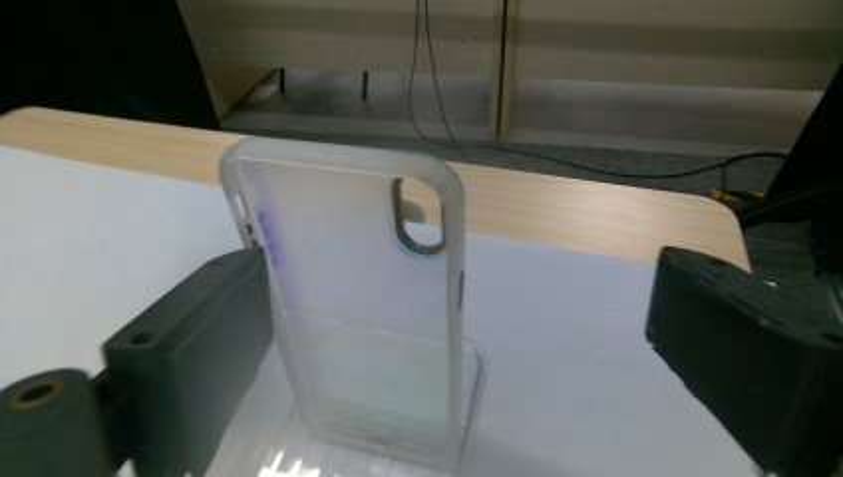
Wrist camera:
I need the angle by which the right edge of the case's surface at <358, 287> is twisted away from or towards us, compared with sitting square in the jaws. 14° towards us.
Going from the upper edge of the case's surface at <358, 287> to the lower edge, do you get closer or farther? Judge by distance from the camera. Farther.
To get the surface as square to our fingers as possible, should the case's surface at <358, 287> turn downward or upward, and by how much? Turn it 25° upward.
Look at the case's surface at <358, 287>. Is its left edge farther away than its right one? Yep.
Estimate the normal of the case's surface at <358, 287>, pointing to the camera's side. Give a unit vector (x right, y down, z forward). x=-0.24, y=0.65, z=-0.72
